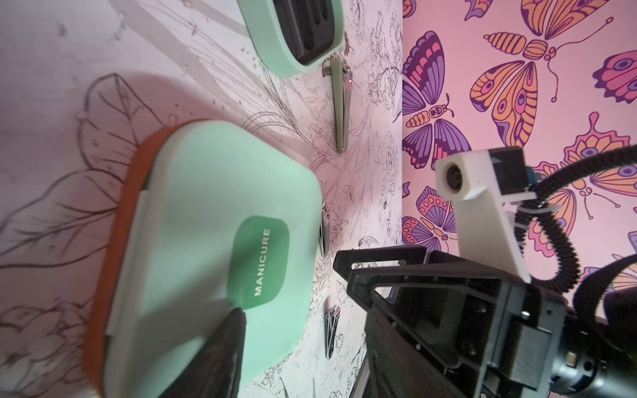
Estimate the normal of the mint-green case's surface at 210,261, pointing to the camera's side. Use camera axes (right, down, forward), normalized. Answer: [0.87, 0.06, -0.50]
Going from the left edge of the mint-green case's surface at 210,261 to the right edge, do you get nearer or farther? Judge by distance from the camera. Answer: farther
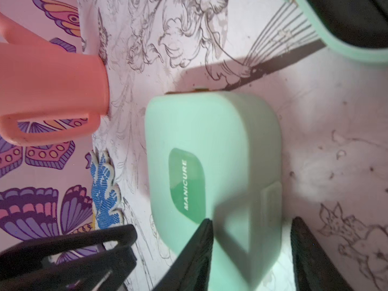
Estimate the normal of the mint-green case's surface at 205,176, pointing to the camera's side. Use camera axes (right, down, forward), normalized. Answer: [-0.82, 0.18, -0.55]
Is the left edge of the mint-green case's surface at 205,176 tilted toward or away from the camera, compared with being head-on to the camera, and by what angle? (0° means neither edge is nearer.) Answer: 54° away
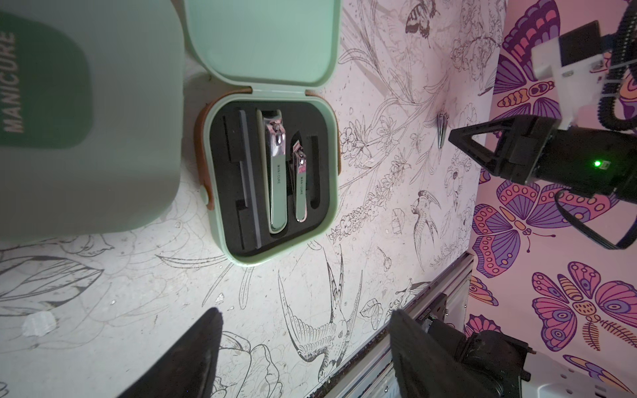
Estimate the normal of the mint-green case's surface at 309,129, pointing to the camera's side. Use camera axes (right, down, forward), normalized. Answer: [0.67, 0.19, -0.71]
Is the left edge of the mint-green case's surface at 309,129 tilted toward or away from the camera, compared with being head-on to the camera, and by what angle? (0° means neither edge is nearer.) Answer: 40° toward
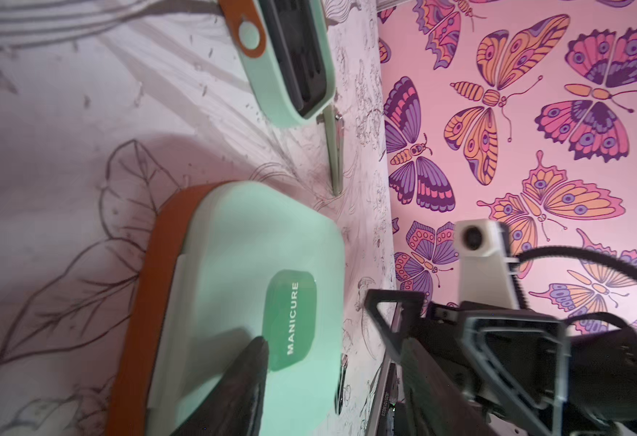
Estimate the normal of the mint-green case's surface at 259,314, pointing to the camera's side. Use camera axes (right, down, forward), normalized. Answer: [0.85, -0.04, -0.53]
